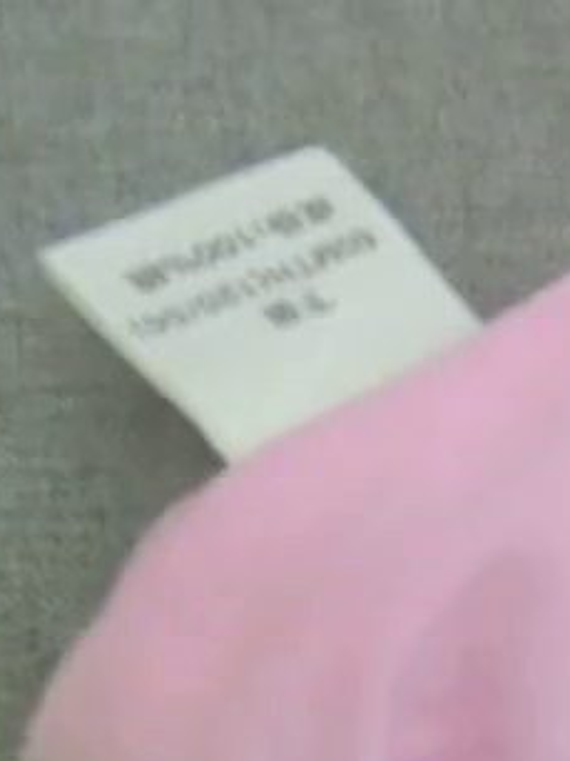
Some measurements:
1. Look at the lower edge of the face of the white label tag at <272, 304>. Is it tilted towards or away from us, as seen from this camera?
towards us
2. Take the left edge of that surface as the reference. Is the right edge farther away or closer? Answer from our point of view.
farther away
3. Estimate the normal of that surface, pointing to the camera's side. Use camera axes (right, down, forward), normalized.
(0.17, -0.53, -0.83)
